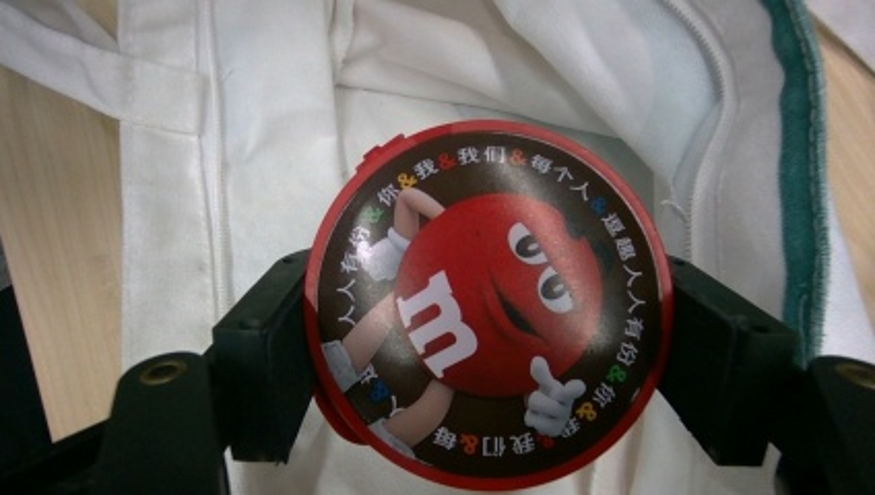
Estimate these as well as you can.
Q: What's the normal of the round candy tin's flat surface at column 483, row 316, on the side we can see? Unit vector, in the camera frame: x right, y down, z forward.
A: x=0.02, y=0.00, z=-1.00
